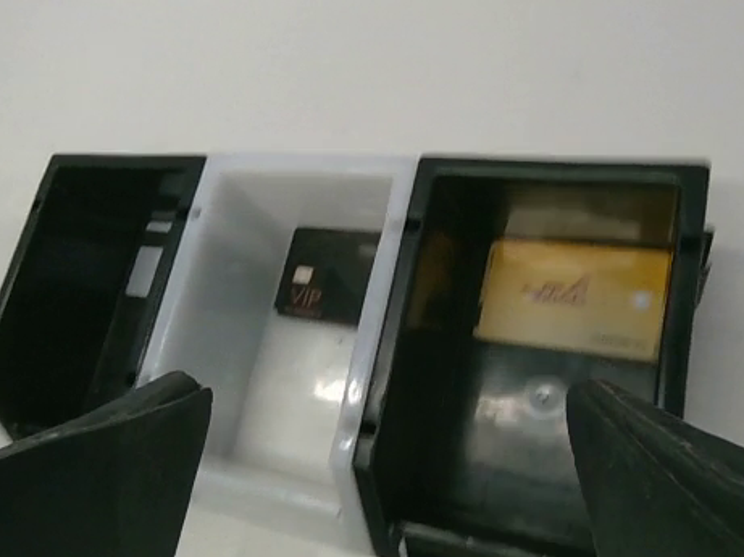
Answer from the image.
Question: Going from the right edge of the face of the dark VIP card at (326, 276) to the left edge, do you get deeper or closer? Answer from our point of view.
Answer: Deeper

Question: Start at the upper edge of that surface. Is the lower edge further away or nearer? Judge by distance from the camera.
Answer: Nearer

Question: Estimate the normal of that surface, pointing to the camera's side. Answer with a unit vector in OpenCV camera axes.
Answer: [-0.39, -0.29, -0.87]

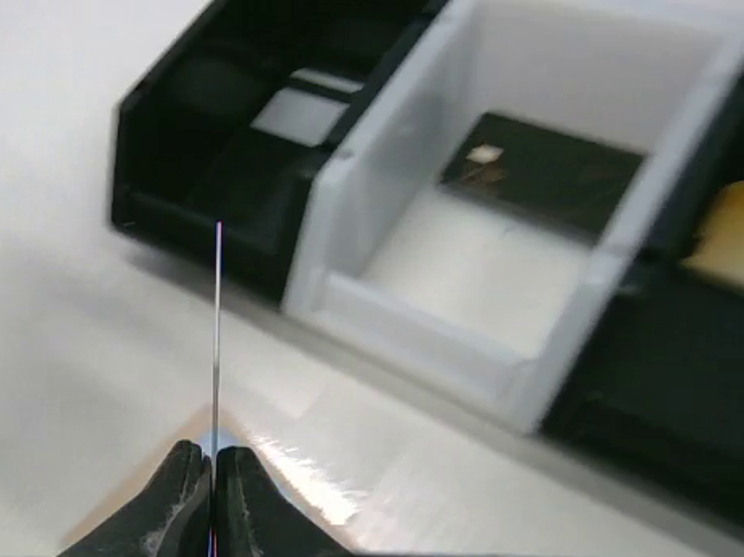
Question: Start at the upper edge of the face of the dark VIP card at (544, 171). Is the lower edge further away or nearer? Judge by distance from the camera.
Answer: Nearer

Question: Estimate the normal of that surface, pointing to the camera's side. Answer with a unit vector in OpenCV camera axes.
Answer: [-0.08, -0.52, -0.85]

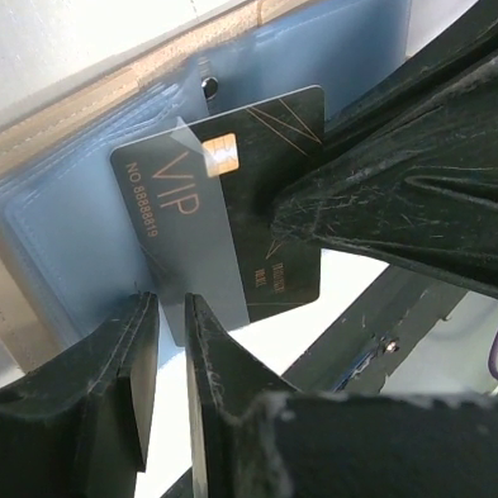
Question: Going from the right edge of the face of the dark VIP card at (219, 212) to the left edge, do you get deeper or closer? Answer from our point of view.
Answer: Closer

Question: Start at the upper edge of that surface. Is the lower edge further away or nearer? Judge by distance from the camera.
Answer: Further away

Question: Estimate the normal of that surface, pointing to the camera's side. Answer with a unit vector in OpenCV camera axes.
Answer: [0.31, 0.64, -0.70]

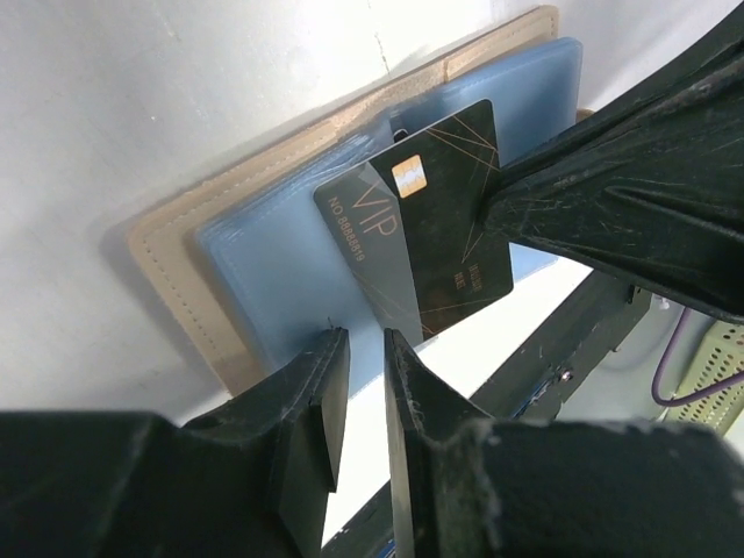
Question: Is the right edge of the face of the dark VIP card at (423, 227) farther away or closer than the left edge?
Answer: Farther away

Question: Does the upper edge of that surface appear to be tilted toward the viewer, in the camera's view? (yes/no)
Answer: Yes

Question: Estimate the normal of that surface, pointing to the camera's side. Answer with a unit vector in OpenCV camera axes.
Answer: [0.40, 0.52, -0.75]

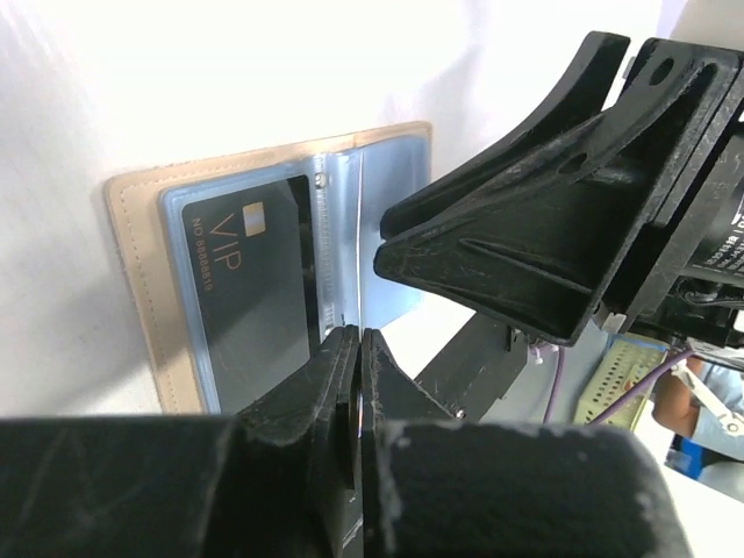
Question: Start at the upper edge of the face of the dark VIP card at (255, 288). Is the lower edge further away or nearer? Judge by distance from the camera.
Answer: Further away

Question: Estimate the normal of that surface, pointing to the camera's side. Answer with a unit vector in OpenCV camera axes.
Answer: [0.76, 0.26, -0.60]

